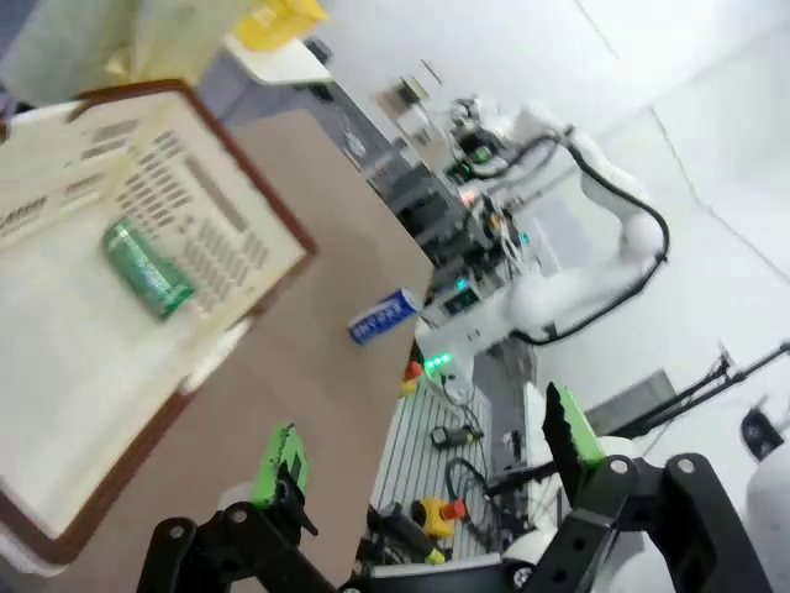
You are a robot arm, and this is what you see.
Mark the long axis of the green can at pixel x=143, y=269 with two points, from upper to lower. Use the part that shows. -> x=107, y=229 and x=180, y=308
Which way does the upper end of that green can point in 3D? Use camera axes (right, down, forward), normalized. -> [-0.65, -0.71, -0.28]
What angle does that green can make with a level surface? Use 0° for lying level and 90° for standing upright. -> 3 degrees
